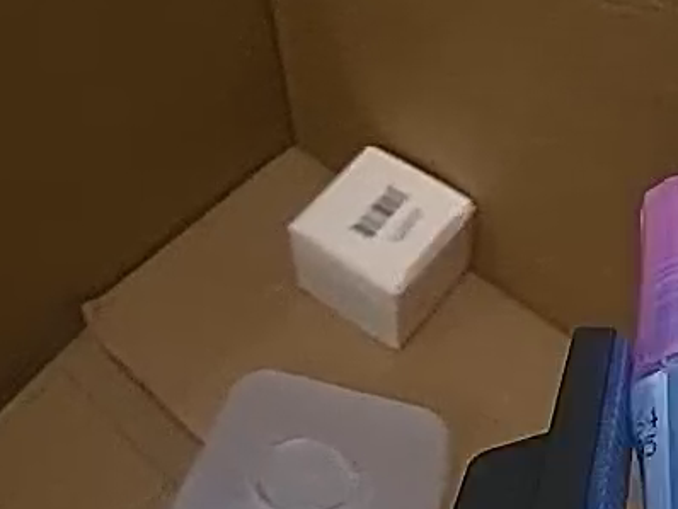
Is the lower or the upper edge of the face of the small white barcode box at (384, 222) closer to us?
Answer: lower
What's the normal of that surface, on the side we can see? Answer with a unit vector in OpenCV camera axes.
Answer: x=-0.09, y=-0.56, z=-0.82
